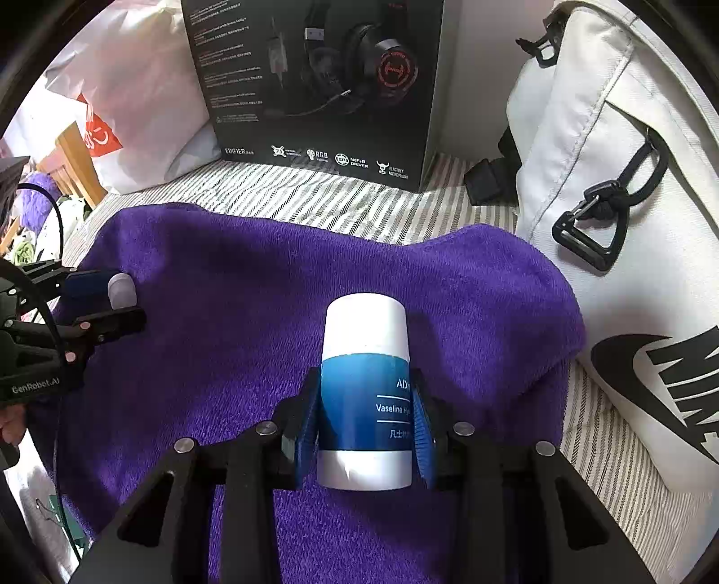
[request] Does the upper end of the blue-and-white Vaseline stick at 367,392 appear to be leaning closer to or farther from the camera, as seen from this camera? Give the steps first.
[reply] Ends: upper 367,293; lower 366,490
Axis, lower to upper (right, down, forward): x=0.02, y=-0.84, z=0.54
Result: farther from the camera
